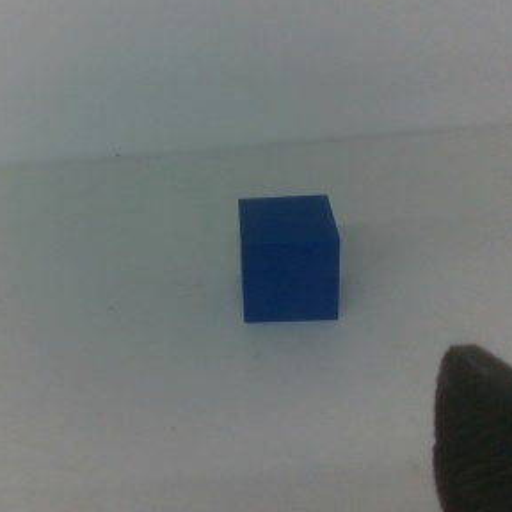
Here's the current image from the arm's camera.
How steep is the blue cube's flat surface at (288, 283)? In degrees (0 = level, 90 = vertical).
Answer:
82 deg
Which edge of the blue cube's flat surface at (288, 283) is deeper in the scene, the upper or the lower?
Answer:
Lower
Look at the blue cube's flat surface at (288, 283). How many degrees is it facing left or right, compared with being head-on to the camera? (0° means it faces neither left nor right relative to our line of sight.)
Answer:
6 deg right
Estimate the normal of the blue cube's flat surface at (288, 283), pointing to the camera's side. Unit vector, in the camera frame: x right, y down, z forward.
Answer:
(0.05, 0.63, -0.77)
